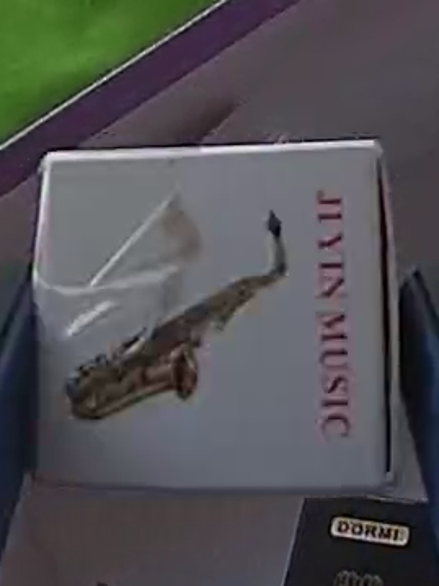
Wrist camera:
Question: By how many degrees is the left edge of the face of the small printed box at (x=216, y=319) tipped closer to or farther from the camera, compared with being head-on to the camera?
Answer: 11° farther from the camera

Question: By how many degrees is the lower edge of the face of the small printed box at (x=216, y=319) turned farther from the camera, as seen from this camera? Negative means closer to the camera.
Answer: -9

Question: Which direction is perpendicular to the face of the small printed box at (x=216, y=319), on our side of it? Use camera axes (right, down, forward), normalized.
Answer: x=-0.18, y=-0.18, z=-0.97

